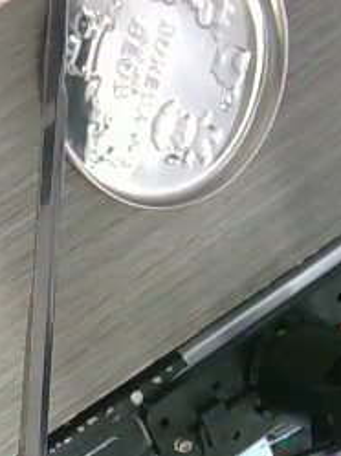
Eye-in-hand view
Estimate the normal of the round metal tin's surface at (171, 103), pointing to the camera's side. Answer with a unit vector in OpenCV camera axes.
(0.54, 0.07, -0.84)
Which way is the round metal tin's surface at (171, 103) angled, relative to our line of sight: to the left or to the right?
right
